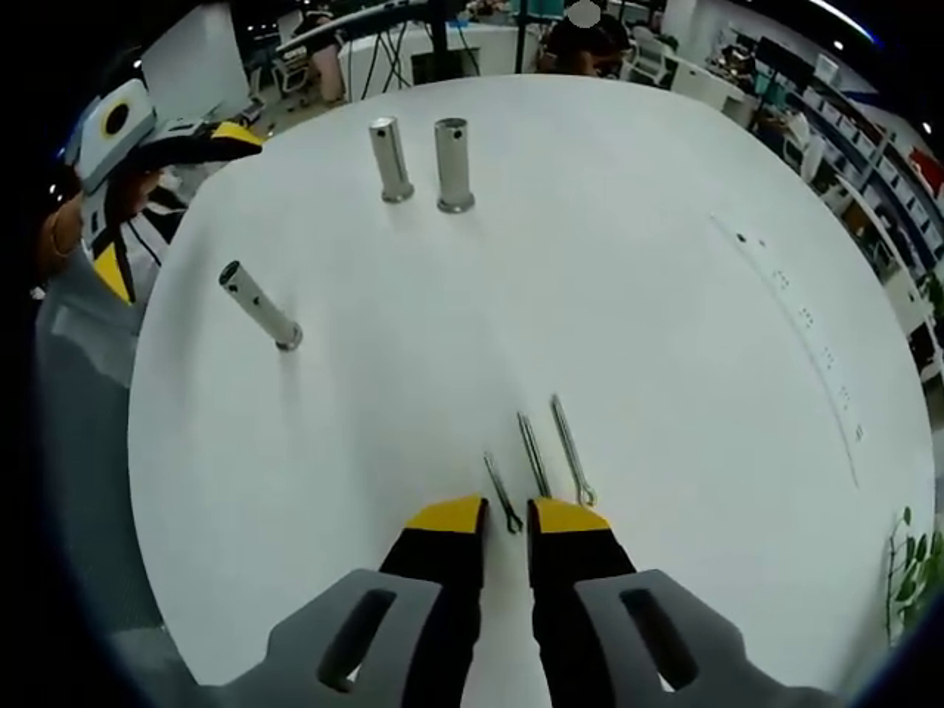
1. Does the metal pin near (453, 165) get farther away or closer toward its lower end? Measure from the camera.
farther away
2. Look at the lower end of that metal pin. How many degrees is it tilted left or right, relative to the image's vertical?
right by 3°
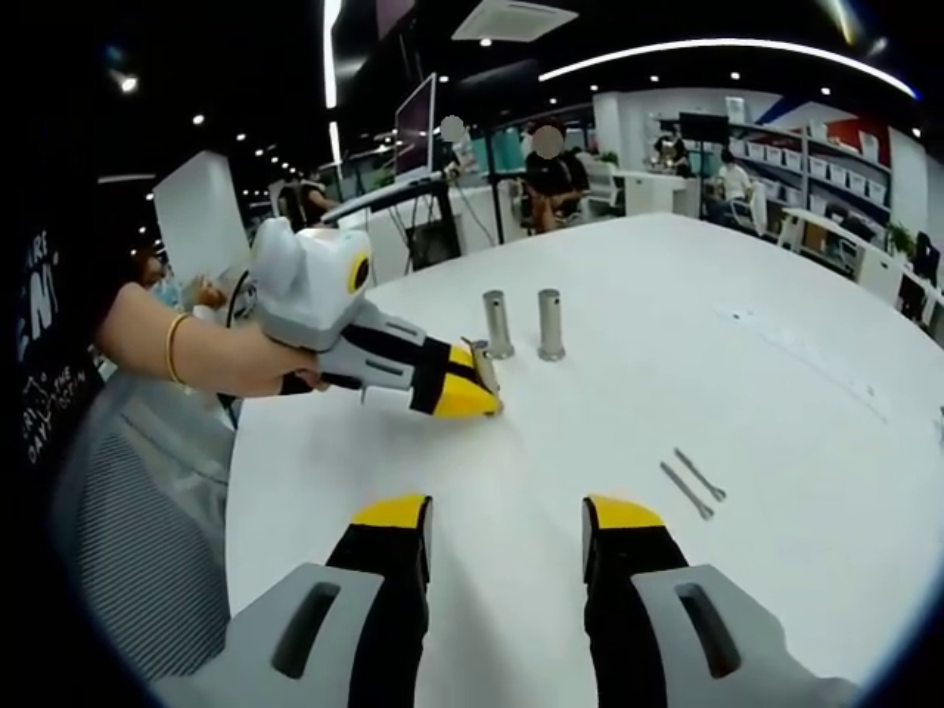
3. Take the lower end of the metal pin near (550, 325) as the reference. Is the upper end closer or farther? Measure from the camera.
closer
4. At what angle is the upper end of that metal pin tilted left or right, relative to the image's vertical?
left by 3°
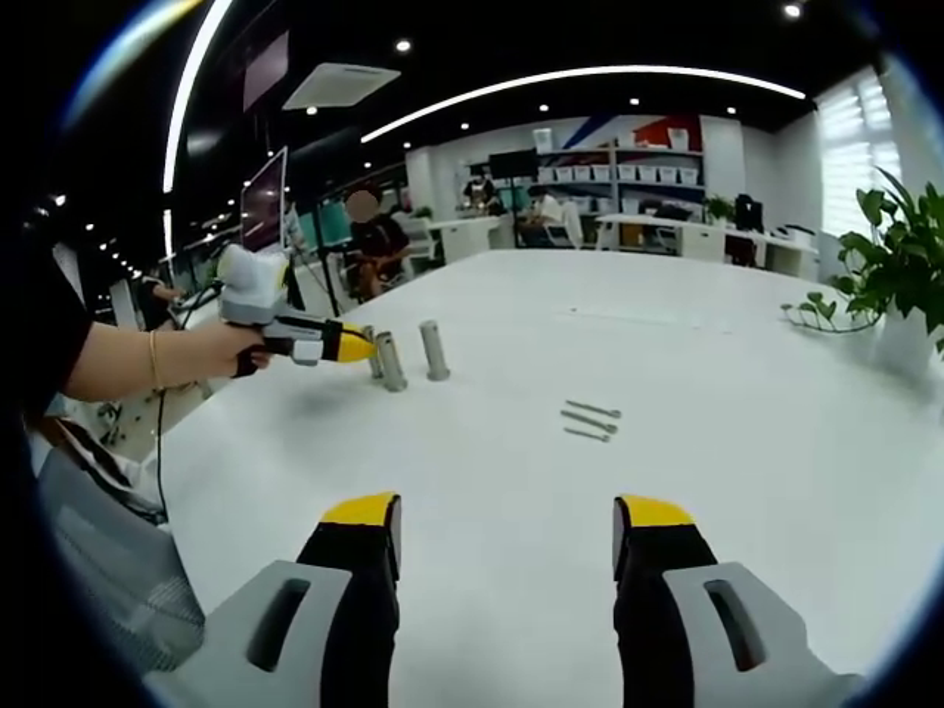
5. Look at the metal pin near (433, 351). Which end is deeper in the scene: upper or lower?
lower
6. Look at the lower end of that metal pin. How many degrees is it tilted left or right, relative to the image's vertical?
right by 13°
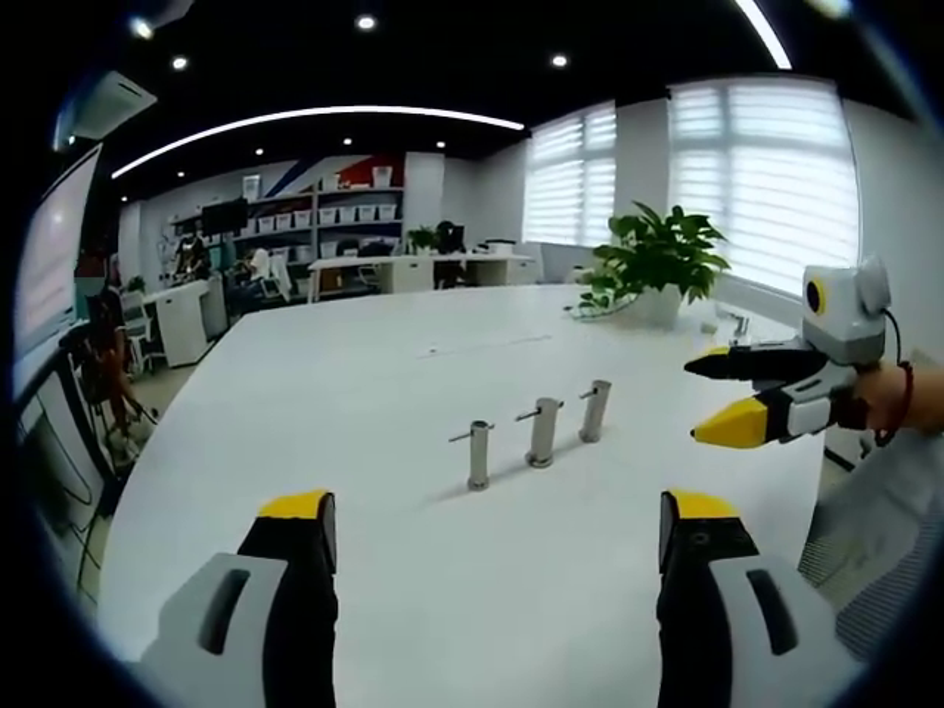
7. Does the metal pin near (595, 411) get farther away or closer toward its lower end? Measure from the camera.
farther away
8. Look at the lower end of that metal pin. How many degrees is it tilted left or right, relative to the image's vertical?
left by 13°
